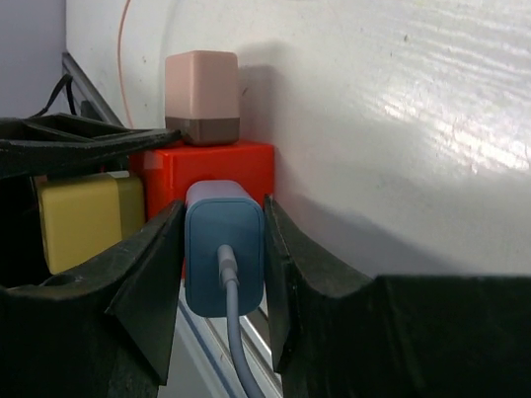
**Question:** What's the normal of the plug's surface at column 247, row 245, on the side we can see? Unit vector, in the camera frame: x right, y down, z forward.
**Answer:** x=0.16, y=0.17, z=-0.97

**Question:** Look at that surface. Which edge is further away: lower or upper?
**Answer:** the lower edge

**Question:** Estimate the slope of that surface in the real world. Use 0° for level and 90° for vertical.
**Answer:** 63 deg

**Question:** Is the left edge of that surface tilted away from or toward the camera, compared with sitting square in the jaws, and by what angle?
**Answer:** toward the camera by 6 deg

